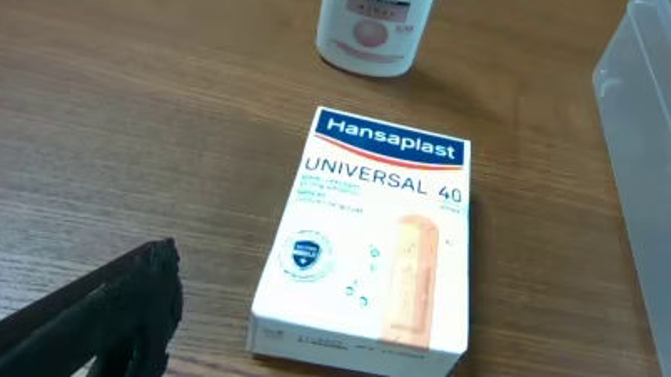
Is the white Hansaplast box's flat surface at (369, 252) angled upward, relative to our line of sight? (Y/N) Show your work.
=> Normal (right, down, forward): (0.11, -0.54, -0.84)
Result: Y
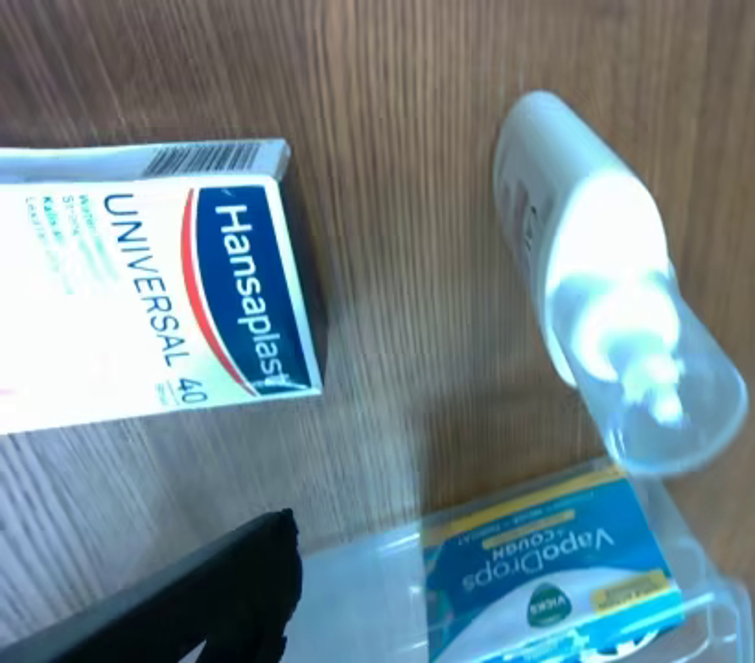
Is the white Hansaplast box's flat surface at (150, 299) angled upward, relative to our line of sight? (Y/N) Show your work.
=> Normal (right, down, forward): (-0.02, 0.53, -0.84)
Result: N
